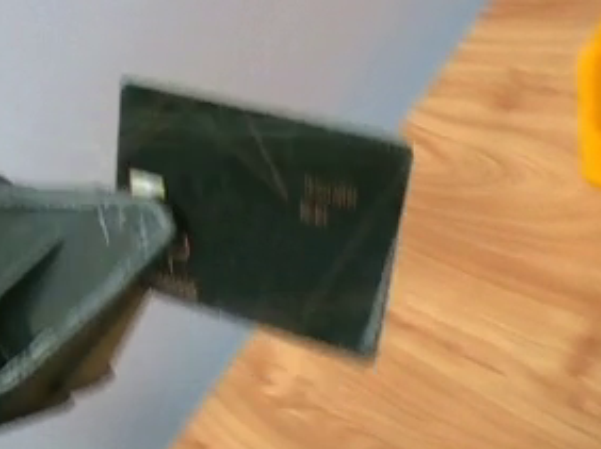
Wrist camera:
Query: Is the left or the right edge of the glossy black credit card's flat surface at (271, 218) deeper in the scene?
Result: left
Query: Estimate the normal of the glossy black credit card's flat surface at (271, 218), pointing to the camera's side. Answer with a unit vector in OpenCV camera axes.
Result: x=-0.49, y=0.05, z=-0.87
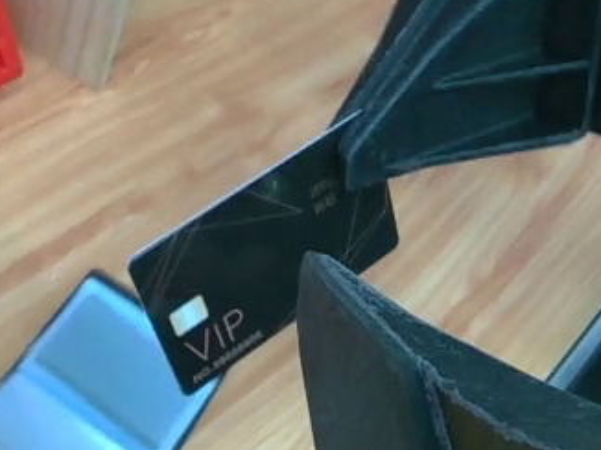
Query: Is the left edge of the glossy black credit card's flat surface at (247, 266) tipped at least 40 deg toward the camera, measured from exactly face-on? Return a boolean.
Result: false
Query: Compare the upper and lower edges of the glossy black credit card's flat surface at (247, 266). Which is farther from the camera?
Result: lower
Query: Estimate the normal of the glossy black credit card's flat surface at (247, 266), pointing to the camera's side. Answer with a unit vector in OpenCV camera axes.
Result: x=0.54, y=0.23, z=-0.81
